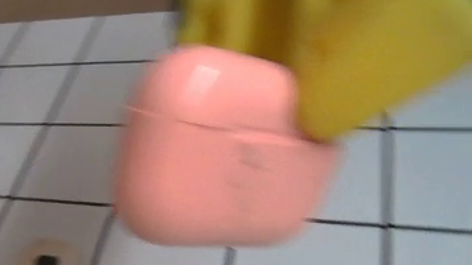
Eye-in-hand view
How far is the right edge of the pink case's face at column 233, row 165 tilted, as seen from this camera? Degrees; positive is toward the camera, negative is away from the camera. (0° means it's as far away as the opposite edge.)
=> -35
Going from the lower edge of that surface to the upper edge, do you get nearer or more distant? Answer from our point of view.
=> nearer
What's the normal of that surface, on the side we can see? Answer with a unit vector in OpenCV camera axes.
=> [0.56, 0.22, -0.80]
